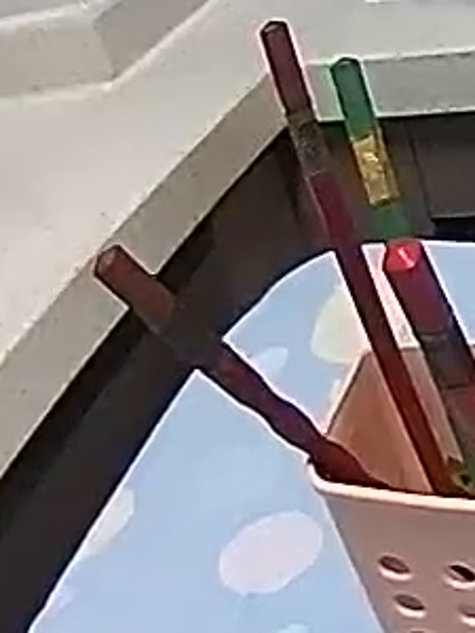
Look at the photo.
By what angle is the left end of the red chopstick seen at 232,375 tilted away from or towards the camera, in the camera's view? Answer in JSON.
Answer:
{"direction": "towards", "degrees": 30}
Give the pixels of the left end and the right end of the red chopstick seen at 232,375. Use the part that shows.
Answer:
98,255 and 372,491
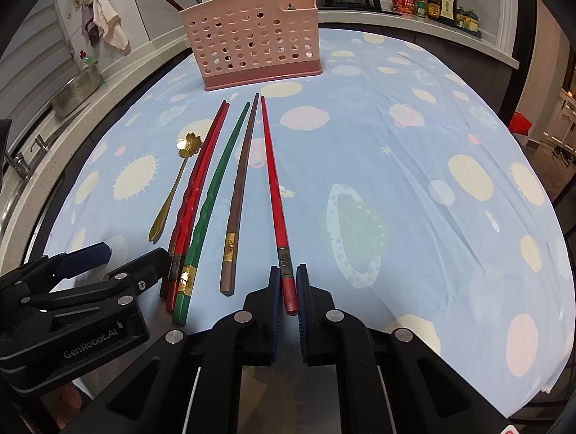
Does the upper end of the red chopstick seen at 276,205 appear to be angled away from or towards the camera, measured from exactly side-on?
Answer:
away
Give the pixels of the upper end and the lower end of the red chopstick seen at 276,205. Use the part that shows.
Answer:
262,96 and 293,315
